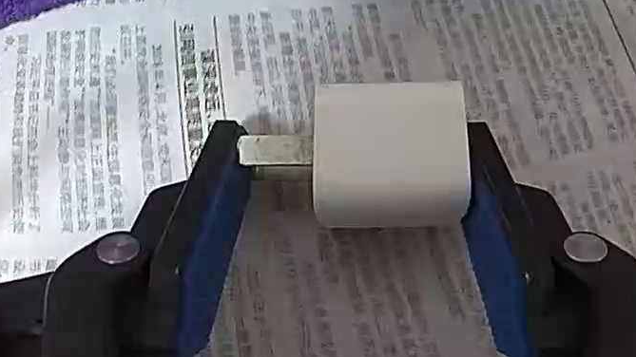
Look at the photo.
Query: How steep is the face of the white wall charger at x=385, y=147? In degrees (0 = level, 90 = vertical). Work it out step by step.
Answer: Normal (right, down, forward): [-0.03, -0.18, -0.98]
Up: [0.08, -0.28, -0.96]
Result: 9°.
